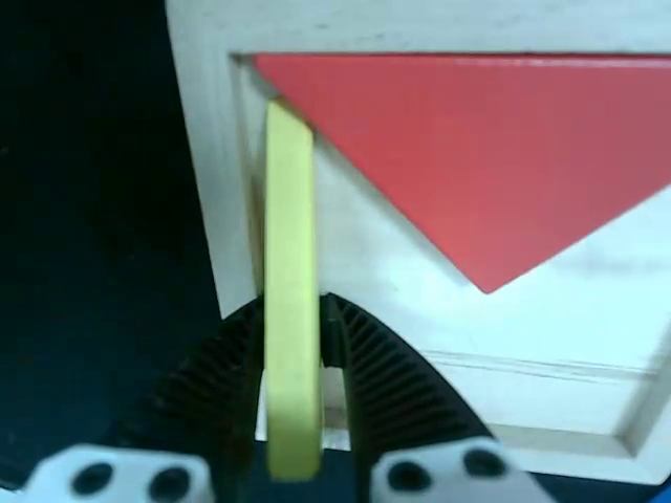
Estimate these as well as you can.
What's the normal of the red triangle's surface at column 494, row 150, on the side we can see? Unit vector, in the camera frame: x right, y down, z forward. (-0.08, 0.52, -0.85)
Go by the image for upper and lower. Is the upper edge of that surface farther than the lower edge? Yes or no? No.
